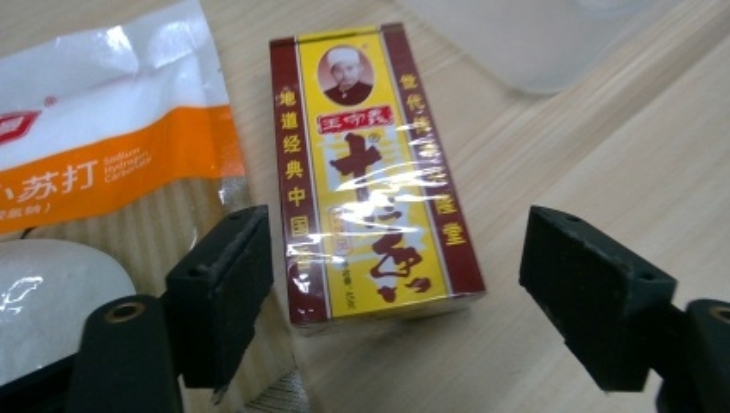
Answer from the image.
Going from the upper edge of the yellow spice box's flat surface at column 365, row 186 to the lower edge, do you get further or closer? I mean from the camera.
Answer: closer
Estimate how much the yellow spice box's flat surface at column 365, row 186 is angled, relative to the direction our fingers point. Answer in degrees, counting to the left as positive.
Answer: 3
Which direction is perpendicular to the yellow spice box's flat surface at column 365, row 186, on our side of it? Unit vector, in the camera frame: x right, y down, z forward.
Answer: (-0.04, -0.43, -0.90)
